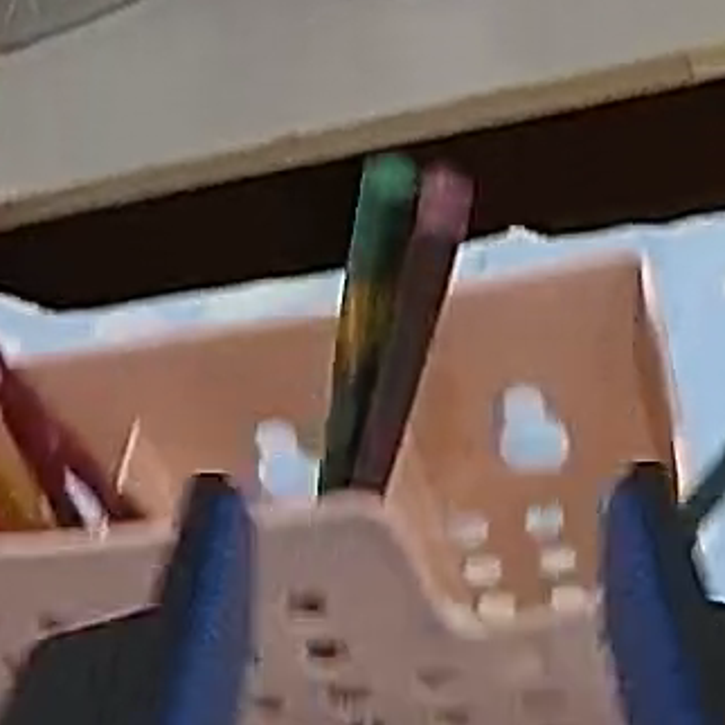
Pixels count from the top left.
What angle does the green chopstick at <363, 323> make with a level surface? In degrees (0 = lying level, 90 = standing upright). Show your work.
Ends: lower <330, 493>; upper <395, 153>
Axis, upper to lower (right, down, forward): x=-0.13, y=0.63, z=0.76
Up: x=-0.30, y=-0.74, z=-0.60
Result: 63°.
